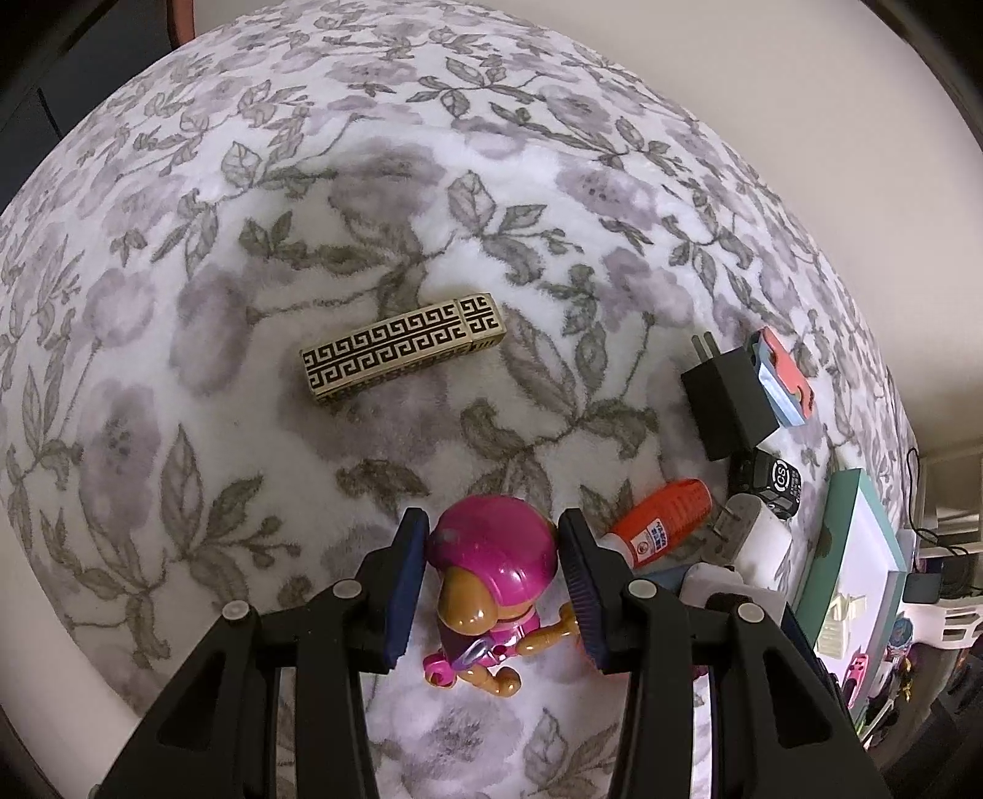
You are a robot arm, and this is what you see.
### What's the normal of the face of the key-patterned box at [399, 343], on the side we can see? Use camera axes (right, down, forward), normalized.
x=0.26, y=-0.19, z=-0.95

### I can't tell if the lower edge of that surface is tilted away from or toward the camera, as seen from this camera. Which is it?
Toward

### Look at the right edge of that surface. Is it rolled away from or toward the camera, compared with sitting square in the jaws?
Away

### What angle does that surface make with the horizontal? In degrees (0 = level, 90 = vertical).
3°

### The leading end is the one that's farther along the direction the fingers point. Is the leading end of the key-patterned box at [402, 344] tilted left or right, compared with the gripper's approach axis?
Right

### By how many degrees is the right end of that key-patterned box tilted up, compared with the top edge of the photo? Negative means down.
21

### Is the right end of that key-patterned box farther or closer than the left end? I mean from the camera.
Farther

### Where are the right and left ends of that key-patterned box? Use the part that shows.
[500, 310] and [307, 382]

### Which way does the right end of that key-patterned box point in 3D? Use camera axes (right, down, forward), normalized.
x=0.88, y=-0.37, z=0.31

